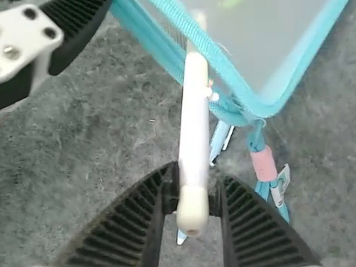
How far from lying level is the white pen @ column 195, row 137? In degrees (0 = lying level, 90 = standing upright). 34 deg
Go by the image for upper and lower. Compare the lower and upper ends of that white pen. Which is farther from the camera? Upper
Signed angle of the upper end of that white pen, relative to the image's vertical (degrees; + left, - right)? -1
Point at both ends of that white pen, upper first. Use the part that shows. column 196, row 42 and column 194, row 236
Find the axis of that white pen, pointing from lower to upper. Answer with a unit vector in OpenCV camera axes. (0.04, -0.83, 0.55)
